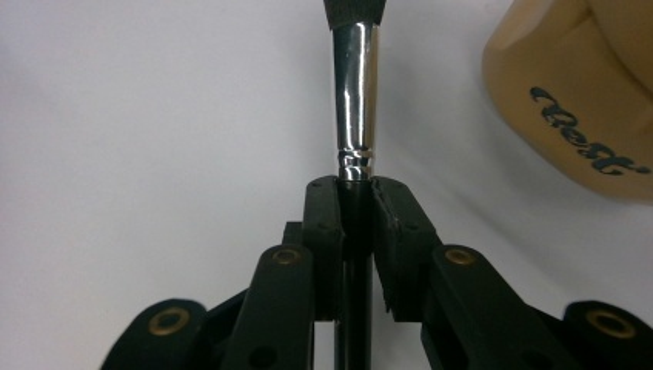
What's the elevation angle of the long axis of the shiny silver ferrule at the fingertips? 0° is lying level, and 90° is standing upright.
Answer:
14°
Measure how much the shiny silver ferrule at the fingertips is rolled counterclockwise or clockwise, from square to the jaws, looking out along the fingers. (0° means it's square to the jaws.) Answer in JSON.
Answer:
{"direction": "counterclockwise", "degrees": 1}
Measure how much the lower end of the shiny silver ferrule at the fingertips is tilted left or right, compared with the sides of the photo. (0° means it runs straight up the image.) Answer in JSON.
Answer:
{"direction": "none", "degrees": 0}
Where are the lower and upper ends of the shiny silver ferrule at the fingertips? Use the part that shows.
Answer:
356,179 and 355,22
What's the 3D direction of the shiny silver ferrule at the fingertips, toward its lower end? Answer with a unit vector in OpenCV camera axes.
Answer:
(0.02, 0.99, 0.13)
